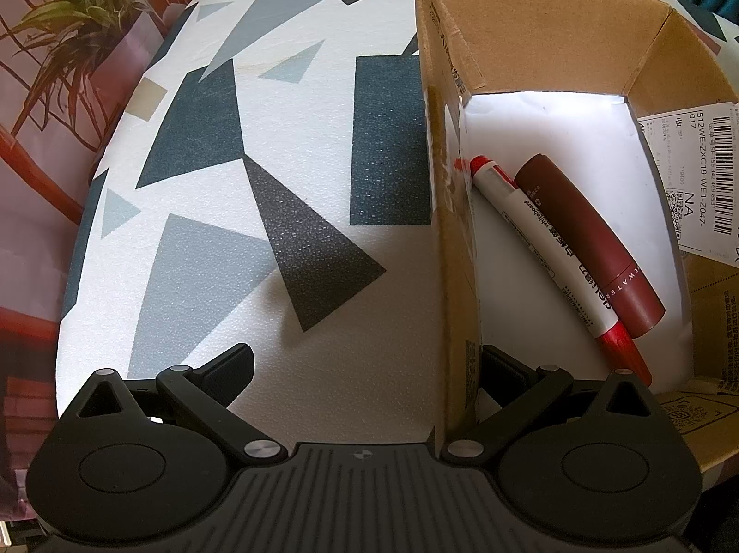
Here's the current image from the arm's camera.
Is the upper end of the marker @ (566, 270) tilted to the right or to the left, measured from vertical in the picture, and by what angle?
Left by 36°

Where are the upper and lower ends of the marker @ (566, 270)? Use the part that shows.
(472, 159) and (642, 390)

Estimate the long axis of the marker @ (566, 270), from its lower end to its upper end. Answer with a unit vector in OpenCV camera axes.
(-0.53, -0.79, 0.31)

